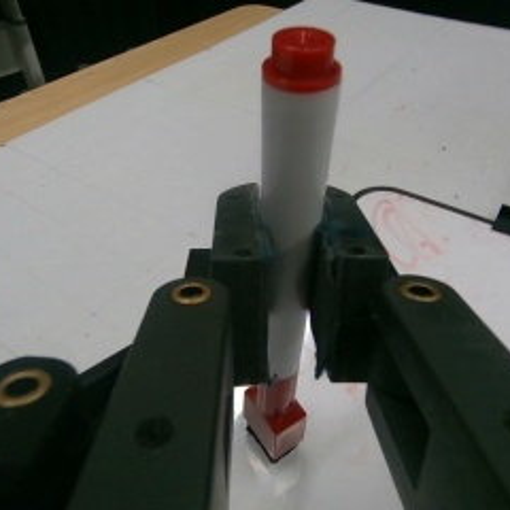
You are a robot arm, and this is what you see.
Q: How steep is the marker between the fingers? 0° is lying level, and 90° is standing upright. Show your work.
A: Ends: upper 304,28; lower 275,460
Axis, lower to upper (right, down, forward): [0.02, -0.85, -0.52]
Up: [-0.01, -0.74, -0.68]
Result: 78 degrees.
